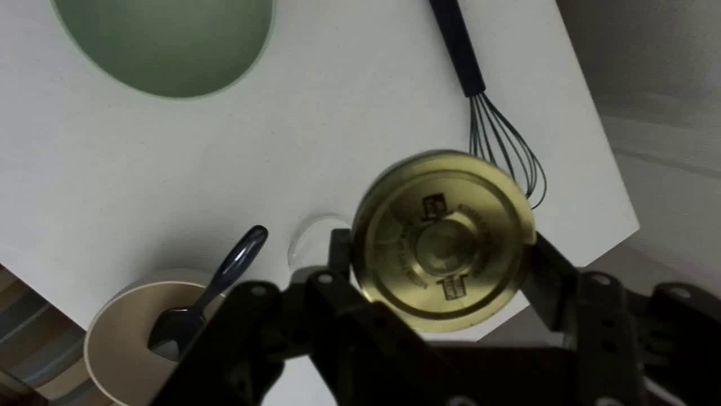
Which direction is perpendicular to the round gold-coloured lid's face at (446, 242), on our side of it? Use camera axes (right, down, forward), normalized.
[0.02, 0.20, -0.98]

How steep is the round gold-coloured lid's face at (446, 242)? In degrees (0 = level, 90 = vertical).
14°

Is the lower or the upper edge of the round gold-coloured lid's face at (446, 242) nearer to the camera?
Upper

